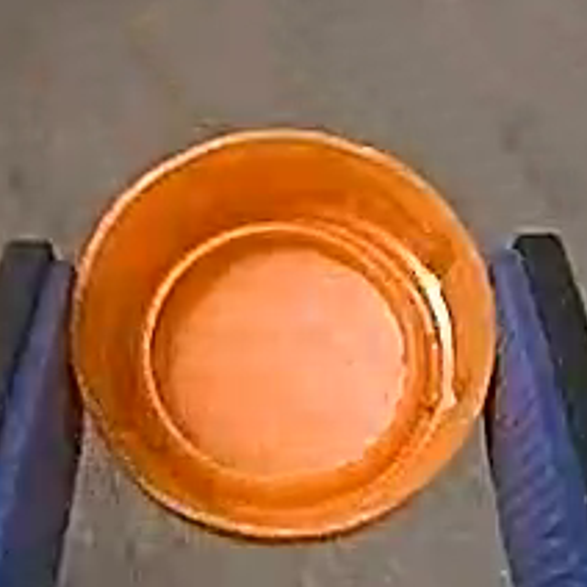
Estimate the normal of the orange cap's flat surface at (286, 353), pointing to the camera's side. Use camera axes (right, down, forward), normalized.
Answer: (-0.05, -0.07, -1.00)
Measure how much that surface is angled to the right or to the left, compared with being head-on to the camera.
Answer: left by 3 degrees
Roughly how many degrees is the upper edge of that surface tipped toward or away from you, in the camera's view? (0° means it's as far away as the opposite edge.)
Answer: away by 2 degrees
